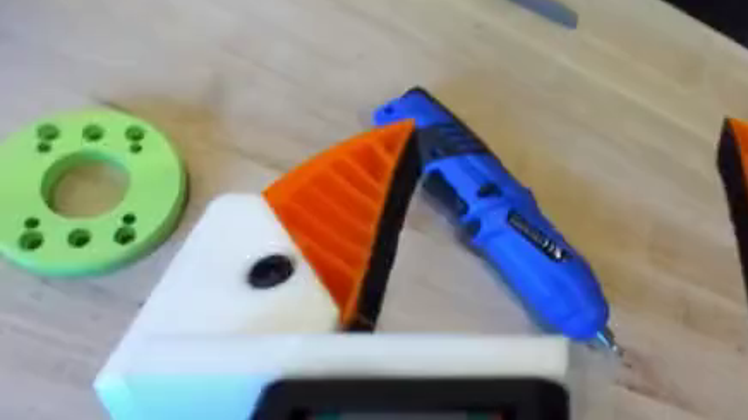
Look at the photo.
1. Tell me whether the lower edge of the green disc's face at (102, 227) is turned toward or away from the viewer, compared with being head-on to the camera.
toward
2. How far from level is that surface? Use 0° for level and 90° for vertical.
0 degrees
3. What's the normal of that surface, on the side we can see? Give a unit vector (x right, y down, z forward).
x=0.20, y=-0.29, z=-0.94
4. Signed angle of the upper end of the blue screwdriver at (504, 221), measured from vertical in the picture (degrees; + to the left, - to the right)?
38
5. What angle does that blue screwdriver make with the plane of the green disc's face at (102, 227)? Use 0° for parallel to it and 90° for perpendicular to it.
2 degrees
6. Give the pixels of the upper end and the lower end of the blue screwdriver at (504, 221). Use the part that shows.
(401, 91) and (612, 359)
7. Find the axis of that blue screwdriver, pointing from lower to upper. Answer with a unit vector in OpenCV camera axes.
x=-0.59, y=-0.79, z=0.16
